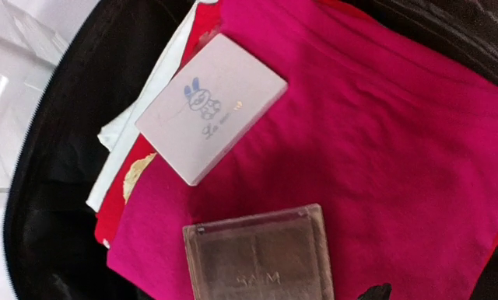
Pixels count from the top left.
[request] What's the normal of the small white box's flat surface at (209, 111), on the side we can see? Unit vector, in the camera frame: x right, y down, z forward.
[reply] [-0.18, -0.16, -0.97]
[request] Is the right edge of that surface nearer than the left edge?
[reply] yep
